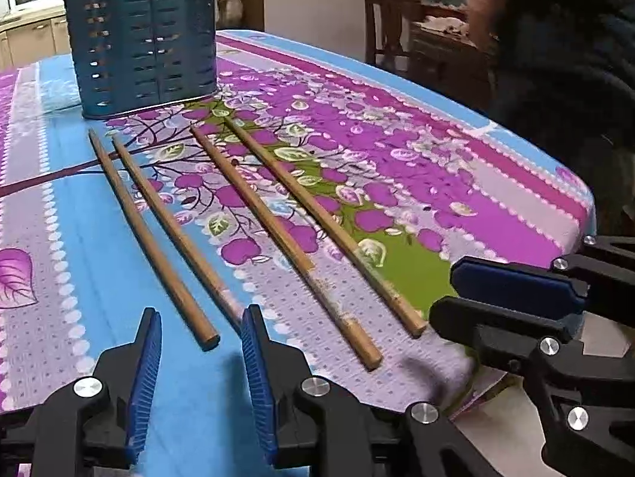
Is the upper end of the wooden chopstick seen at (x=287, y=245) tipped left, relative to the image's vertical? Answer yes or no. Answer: yes
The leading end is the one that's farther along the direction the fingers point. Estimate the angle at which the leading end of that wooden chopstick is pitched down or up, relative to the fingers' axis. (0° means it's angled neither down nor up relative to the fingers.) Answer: up by 21 degrees
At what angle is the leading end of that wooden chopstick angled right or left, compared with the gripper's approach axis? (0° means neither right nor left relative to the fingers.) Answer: left by 19 degrees
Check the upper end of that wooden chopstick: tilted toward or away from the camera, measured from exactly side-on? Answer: away
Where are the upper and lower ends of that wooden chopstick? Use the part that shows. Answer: (x=192, y=126) and (x=376, y=367)
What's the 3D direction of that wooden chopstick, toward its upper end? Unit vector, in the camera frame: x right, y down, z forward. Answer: x=-0.53, y=-0.60, z=0.60
